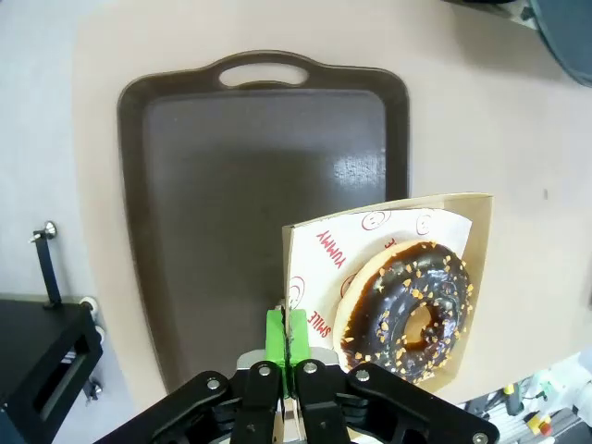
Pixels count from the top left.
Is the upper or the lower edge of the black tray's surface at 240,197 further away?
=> The lower edge
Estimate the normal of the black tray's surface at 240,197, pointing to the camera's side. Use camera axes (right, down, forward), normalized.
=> (0.11, 0.24, -0.97)
